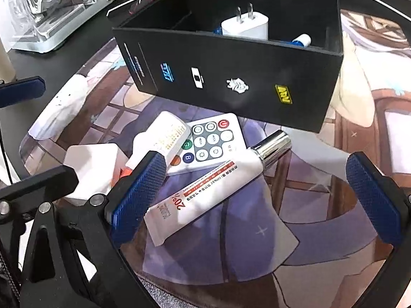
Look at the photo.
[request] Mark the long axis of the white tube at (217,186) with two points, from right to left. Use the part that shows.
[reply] (288,136) and (144,231)
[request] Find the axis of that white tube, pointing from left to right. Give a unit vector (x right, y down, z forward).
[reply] x=0.84, y=-0.54, z=0.05
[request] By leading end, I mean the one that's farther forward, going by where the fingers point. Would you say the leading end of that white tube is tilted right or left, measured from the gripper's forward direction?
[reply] right
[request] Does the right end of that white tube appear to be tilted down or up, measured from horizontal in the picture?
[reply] up
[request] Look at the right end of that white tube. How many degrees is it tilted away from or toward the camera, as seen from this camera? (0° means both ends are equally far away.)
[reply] away from the camera by 1°
